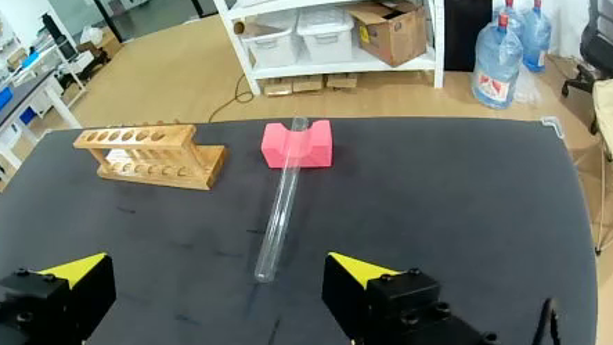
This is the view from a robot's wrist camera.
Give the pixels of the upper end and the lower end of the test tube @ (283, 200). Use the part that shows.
(299, 116) and (263, 283)
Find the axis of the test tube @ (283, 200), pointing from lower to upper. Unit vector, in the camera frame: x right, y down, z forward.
[0.15, -0.89, 0.44]
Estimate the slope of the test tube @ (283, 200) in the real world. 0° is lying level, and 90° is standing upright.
11 deg
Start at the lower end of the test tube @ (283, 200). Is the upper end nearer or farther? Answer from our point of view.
farther
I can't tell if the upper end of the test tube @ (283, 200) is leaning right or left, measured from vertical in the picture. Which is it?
right
